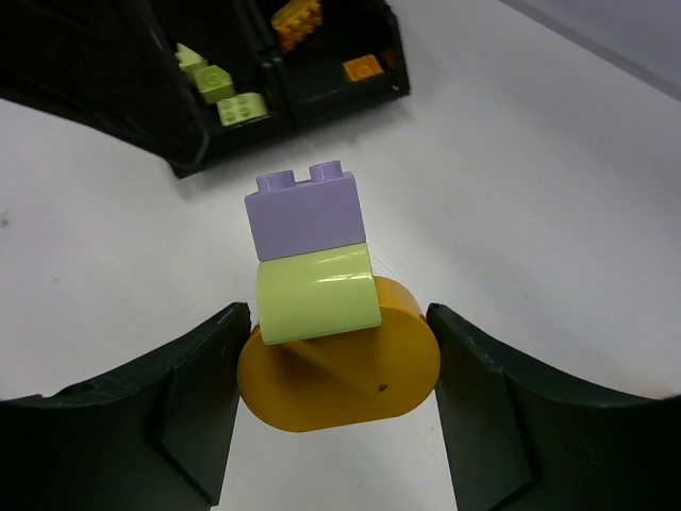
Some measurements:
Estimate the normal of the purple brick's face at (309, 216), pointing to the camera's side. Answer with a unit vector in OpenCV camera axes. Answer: (0.02, 0.20, -0.98)
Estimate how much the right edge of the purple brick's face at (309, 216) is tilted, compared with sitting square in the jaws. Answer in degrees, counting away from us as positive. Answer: 2
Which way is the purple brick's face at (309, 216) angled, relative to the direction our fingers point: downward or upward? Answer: upward
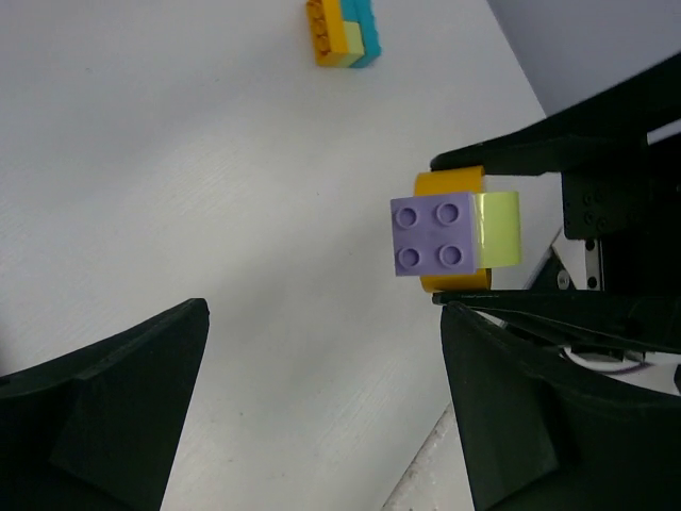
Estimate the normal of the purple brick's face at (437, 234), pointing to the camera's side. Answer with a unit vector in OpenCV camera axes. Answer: (-0.36, 0.02, -0.93)
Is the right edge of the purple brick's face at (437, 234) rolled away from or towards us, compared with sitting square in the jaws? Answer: towards us
